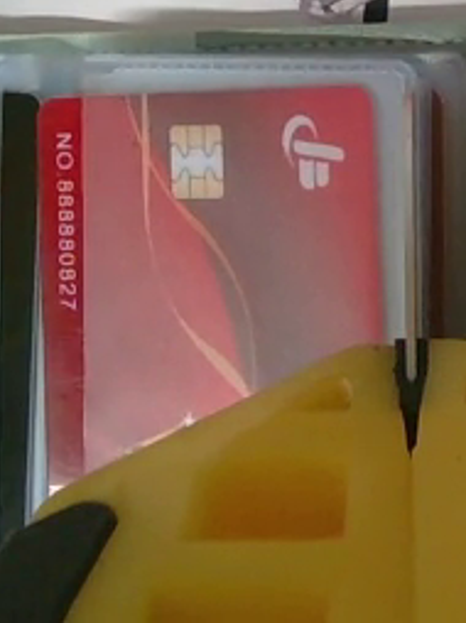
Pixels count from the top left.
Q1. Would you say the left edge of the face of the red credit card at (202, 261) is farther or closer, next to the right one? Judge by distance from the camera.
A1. farther

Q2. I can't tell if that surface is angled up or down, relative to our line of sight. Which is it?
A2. down

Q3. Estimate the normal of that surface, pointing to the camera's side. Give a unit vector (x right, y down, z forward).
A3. [-0.47, 0.19, -0.86]

